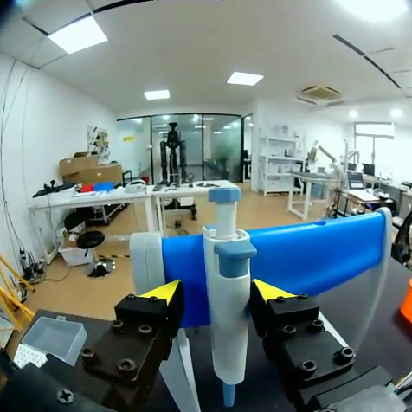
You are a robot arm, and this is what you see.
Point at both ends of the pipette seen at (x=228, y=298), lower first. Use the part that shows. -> (x=228, y=406) and (x=225, y=186)
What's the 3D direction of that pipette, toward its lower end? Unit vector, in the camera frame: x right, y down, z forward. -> x=0.04, y=1.00, z=-0.01
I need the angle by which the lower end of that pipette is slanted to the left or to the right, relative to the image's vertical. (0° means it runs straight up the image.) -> Right by 1°
